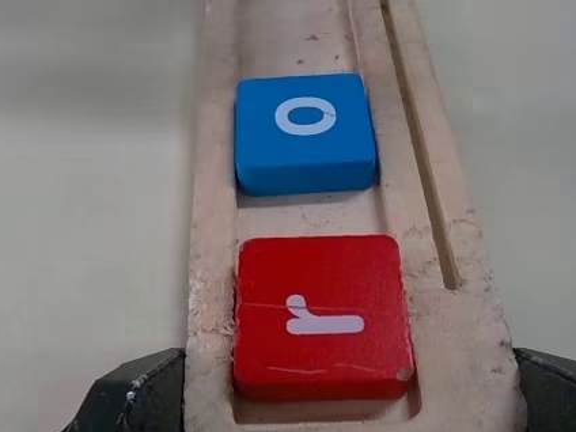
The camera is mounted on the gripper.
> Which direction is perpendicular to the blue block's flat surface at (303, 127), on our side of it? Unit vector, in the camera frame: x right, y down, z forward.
[-0.11, -0.67, -0.74]
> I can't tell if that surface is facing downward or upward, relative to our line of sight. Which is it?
up
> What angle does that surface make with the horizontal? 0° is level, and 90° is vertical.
9 degrees
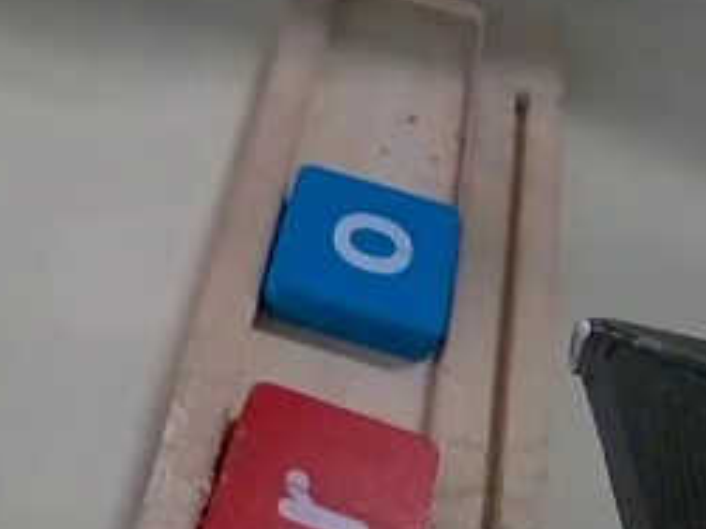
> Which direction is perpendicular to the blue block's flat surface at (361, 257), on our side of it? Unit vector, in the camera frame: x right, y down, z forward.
[0.27, -0.59, -0.76]
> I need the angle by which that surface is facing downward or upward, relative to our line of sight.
38 degrees up
